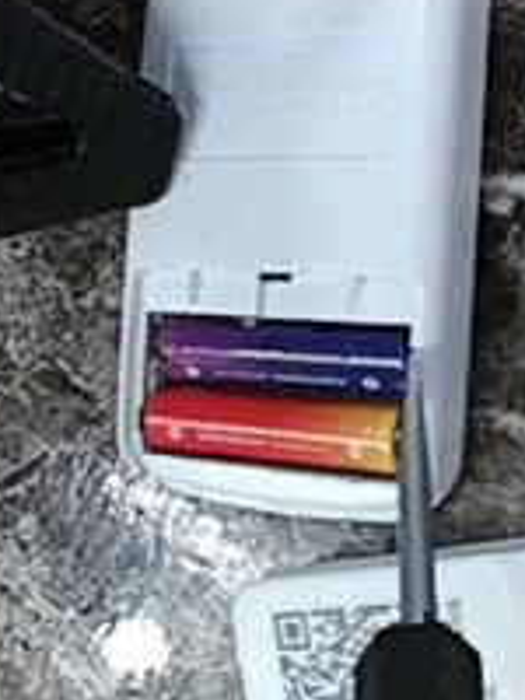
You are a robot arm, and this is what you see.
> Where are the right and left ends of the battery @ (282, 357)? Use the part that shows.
(407, 363) and (157, 351)
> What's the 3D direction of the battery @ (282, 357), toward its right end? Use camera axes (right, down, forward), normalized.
[0.87, 0.04, -0.49]
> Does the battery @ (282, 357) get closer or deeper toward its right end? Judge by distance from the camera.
Closer
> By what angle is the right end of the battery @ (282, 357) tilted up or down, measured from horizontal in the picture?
Down by 3°
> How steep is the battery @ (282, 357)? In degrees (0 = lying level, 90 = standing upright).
0°
